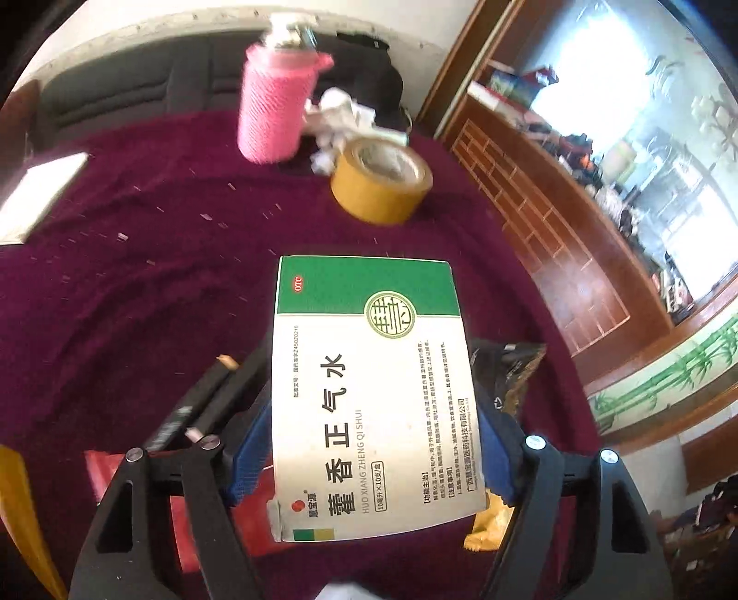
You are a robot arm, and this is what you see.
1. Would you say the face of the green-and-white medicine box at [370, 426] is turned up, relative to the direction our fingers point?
Yes.
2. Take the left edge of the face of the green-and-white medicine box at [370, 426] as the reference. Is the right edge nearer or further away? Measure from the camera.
Further away.
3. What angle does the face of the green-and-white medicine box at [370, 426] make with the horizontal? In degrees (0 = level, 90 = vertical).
12°.
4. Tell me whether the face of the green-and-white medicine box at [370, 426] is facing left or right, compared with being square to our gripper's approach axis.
Right.
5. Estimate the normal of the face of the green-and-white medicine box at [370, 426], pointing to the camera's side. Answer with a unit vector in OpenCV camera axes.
x=0.18, y=-0.40, z=-0.90
